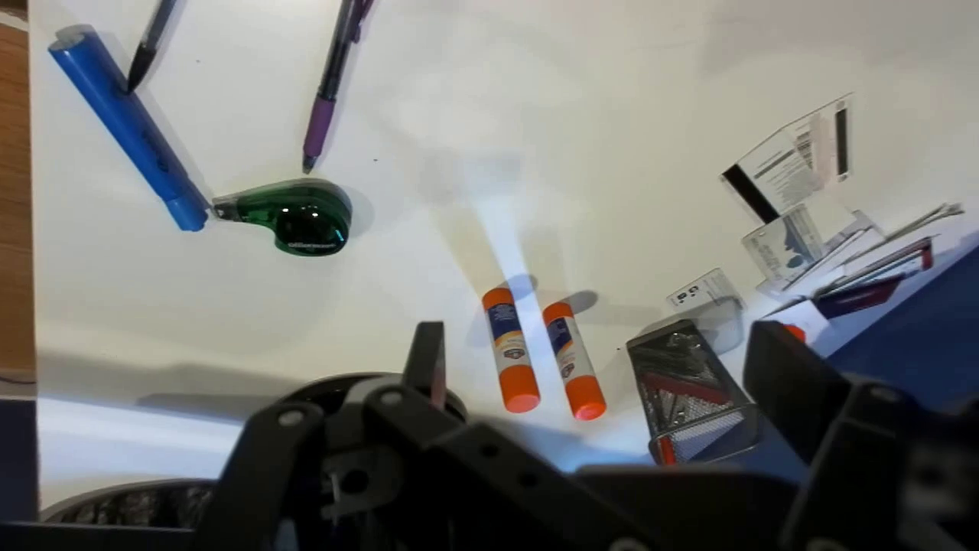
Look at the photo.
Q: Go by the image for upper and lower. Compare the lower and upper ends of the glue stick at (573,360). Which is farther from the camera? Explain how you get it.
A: Ends: upper (555,303); lower (591,419)
Axis, lower to upper (right, down, forward): [-0.15, -0.70, 0.70]
Result: Upper.
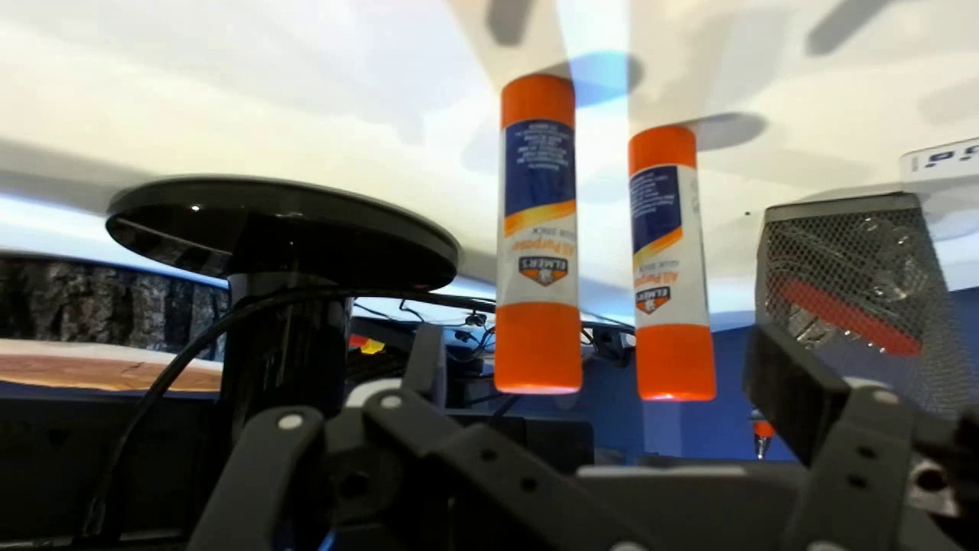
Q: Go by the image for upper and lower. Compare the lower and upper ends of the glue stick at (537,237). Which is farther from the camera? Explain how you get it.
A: Ends: upper (535,74); lower (538,393)
Axis, lower to upper (right, down, forward): [0.02, -0.96, 0.28]
Result: Upper.
